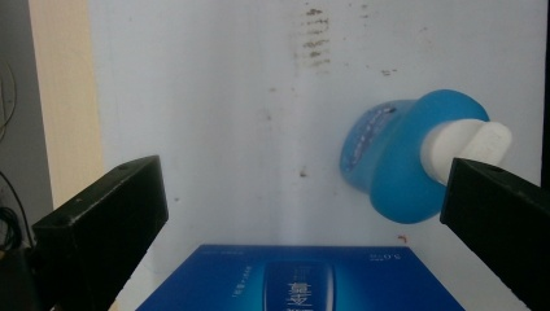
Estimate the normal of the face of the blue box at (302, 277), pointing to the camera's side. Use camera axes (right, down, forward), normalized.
(-0.03, -1.00, -0.08)
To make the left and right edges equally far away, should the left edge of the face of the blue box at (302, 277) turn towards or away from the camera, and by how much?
0°
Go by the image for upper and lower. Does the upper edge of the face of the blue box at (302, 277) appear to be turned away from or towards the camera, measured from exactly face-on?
away from the camera
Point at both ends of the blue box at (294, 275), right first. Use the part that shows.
(454, 271) and (142, 277)
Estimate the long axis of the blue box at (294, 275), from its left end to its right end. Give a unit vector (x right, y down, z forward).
(1.00, -0.02, -0.01)
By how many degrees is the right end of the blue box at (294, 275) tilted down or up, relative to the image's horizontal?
1° up
